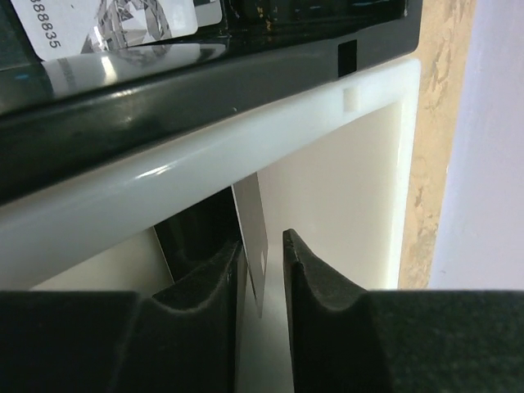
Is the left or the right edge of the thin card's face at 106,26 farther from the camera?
Right.
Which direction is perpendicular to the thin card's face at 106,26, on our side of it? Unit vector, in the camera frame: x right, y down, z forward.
(0.65, 0.26, -0.71)
